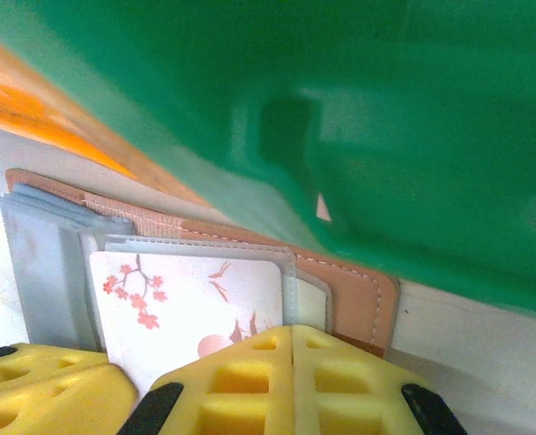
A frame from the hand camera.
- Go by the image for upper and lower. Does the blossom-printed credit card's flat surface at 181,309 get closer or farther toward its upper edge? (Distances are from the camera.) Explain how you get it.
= Normal (right, down, forward): [-0.34, 0.19, -0.92]
Result: Closer.
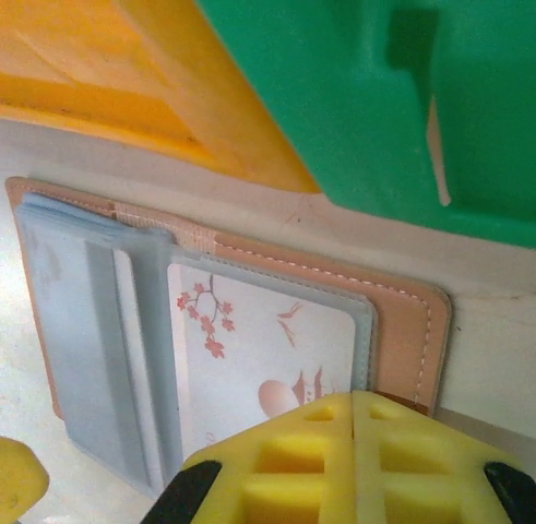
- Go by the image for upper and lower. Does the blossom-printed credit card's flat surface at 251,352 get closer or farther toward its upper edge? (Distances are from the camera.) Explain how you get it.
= Normal (right, down, forward): [-0.62, 0.25, -0.74]
Result: Closer.
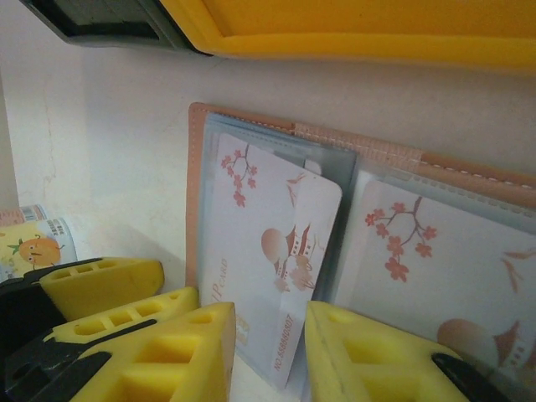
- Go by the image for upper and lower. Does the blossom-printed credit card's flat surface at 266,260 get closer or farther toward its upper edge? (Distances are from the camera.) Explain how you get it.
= Normal (right, down, forward): [-0.70, 0.14, -0.70]
Result: Closer.
